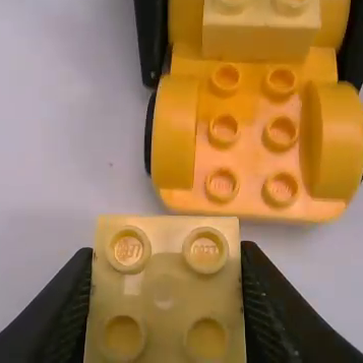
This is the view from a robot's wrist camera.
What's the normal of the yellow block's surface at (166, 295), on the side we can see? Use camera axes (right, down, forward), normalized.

[-0.02, -0.23, -0.97]

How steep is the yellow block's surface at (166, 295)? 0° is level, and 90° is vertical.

4 deg

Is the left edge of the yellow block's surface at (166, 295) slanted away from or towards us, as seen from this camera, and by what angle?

Away from us by 3 deg

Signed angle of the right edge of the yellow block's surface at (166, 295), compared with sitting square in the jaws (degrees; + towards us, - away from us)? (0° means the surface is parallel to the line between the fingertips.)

3

